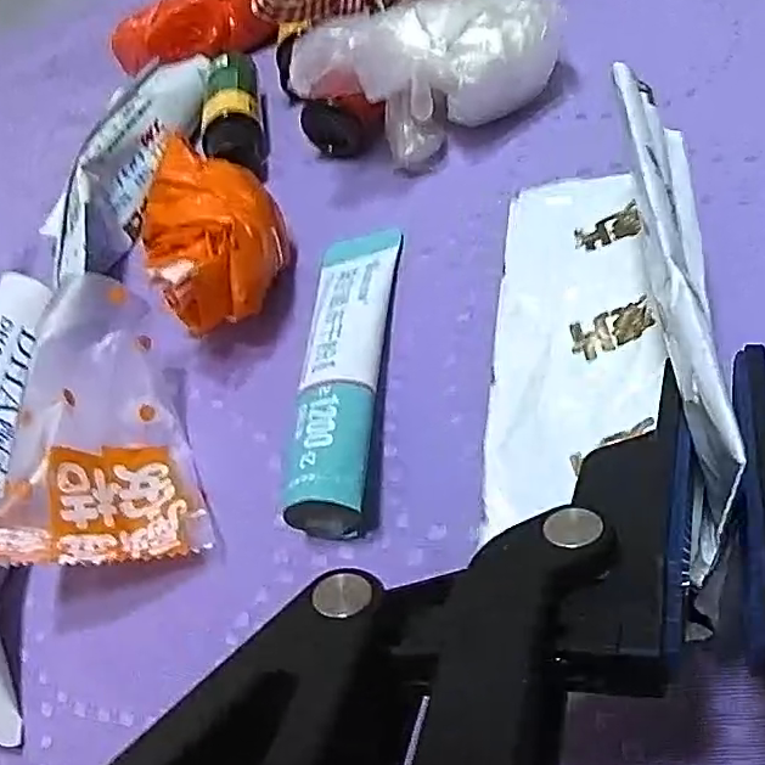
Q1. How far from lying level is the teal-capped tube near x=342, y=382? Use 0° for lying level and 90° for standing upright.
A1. 7 deg.

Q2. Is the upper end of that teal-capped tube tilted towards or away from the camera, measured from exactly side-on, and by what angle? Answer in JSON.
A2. {"direction": "away", "degrees": 47}

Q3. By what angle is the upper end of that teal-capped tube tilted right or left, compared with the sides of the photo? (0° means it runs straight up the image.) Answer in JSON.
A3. {"direction": "right", "degrees": 7}

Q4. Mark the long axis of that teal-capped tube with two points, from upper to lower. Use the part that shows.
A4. x=367, y=223 and x=327, y=541

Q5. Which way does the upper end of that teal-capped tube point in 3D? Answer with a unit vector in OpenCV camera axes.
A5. (0.07, -0.71, 0.70)

